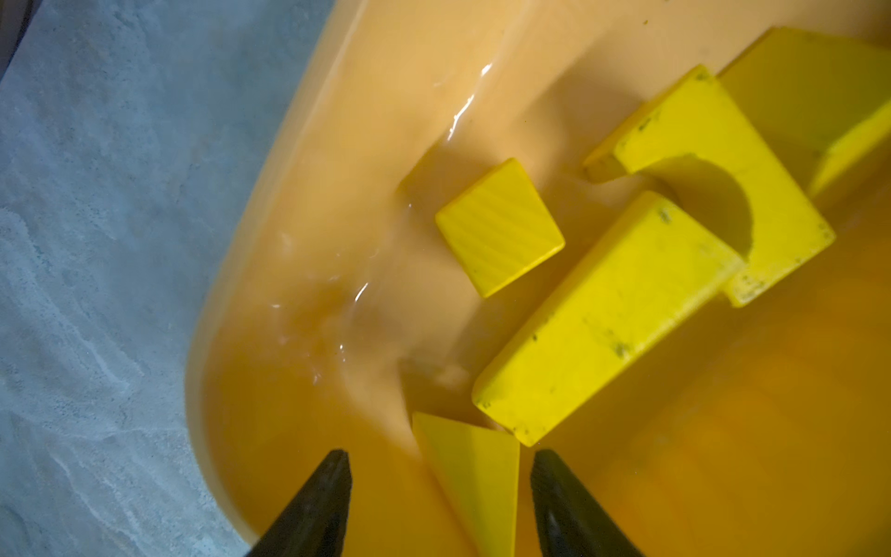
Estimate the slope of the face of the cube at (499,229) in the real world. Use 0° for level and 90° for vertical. 5 degrees
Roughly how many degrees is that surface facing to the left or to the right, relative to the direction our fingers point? left by 8 degrees
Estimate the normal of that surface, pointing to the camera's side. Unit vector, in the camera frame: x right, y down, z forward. (-0.11, 0.10, -0.99)
